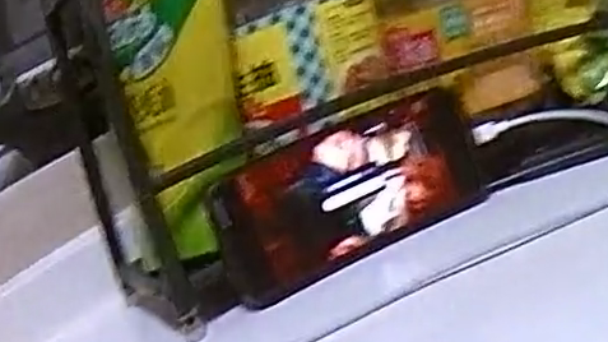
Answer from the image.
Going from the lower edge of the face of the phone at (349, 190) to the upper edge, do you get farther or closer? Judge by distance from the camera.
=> farther
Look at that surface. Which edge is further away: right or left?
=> right
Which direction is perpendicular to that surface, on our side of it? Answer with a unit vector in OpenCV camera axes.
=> x=0.22, y=-0.27, z=-0.94
